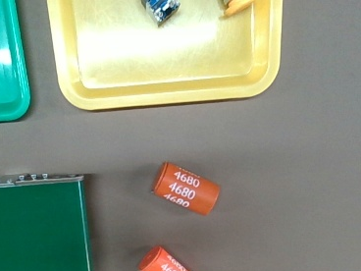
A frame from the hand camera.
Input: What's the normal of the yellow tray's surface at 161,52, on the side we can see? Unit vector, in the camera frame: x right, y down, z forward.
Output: x=0.09, y=0.09, z=-0.99
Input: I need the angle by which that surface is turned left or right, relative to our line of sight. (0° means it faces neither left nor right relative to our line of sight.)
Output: Right by 3°
